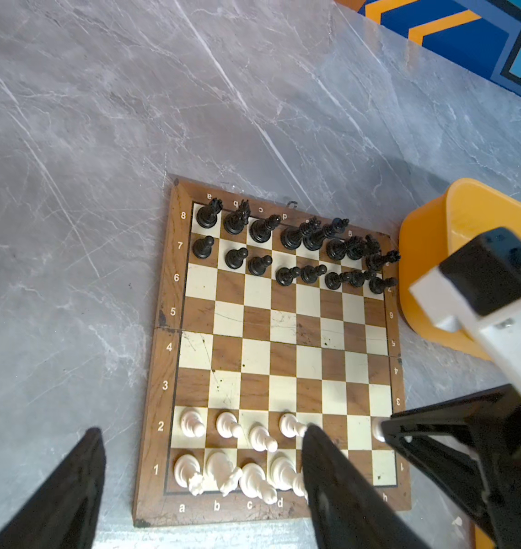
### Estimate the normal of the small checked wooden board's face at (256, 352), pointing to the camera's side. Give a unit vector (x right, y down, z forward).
x=0.47, y=-0.23, z=-0.85

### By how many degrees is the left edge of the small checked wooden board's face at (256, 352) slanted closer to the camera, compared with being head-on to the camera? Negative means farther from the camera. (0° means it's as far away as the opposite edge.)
27

